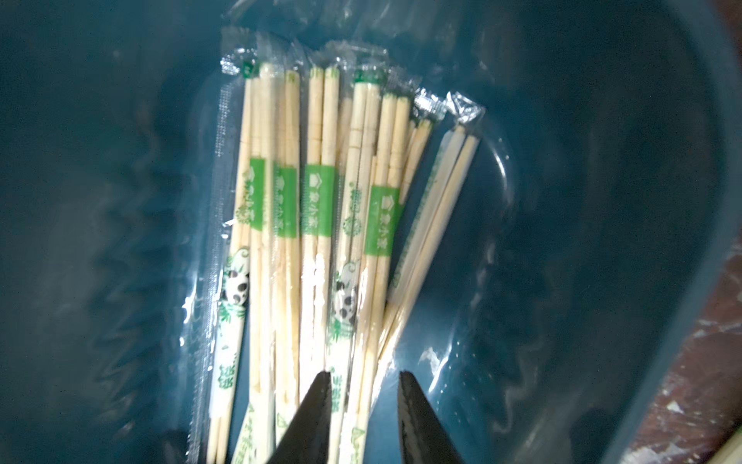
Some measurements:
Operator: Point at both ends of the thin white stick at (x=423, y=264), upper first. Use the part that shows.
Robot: (x=474, y=136) and (x=371, y=394)
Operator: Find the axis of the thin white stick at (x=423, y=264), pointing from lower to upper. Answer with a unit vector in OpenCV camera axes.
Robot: [0.37, -0.92, -0.10]
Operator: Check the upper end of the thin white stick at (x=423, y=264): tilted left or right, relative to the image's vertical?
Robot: right
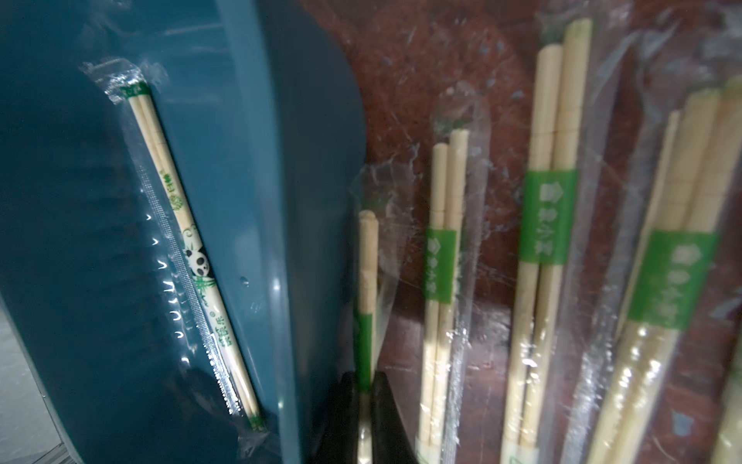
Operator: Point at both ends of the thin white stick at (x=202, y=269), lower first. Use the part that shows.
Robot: (x=258, y=428) and (x=140, y=94)
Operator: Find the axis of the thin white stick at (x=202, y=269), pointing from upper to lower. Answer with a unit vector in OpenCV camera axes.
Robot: [0.19, 0.95, 0.25]
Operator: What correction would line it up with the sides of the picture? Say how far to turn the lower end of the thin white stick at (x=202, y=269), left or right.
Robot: turn it 19 degrees left
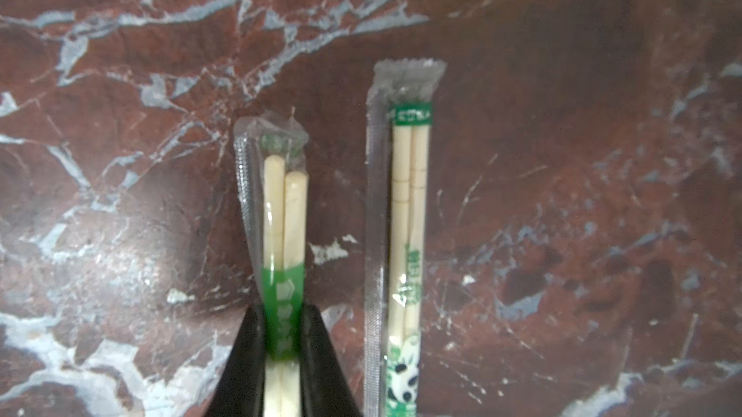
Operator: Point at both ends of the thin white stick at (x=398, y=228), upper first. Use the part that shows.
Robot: (x=402, y=126) and (x=394, y=345)
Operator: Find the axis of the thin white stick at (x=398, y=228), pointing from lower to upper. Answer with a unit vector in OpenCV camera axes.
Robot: [0.05, -0.93, -0.37]
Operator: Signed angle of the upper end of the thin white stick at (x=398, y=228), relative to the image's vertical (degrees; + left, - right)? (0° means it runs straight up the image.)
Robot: -2
